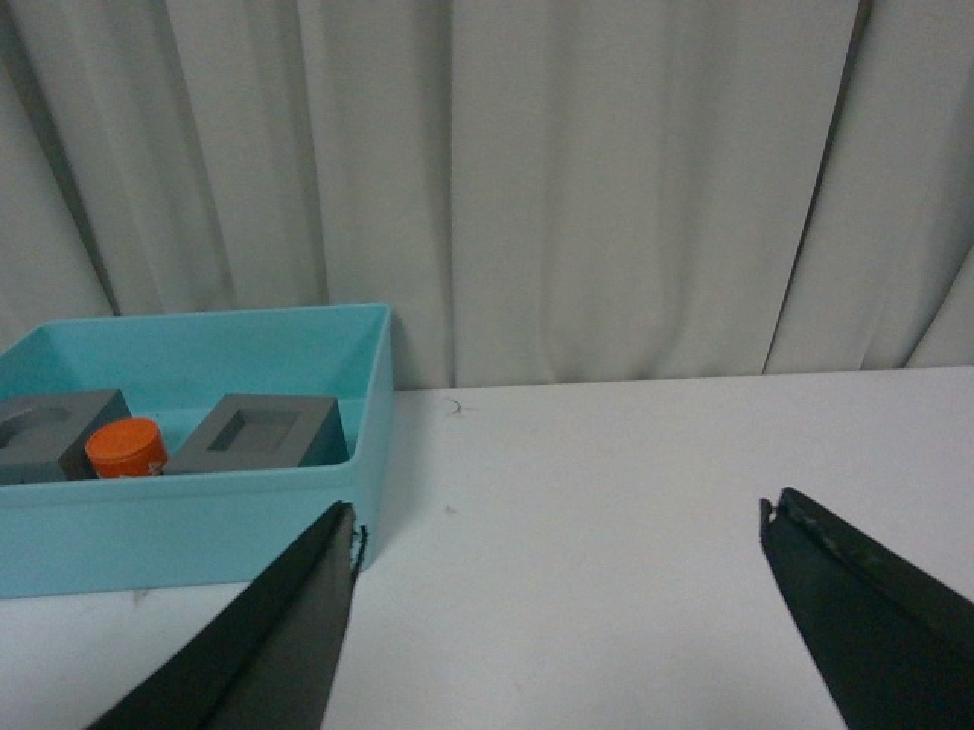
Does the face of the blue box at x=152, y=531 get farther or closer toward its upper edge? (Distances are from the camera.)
closer
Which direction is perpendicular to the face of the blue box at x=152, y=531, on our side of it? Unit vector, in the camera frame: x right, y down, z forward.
x=0.08, y=0.57, z=-0.82
